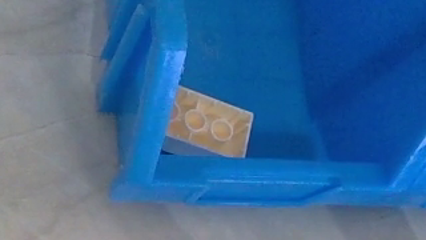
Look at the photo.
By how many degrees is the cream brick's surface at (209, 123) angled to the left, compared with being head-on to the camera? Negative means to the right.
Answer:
-21
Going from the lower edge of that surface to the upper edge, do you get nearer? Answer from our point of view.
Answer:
No.
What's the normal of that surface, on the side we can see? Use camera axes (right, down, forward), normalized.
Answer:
[0.34, -0.36, -0.87]
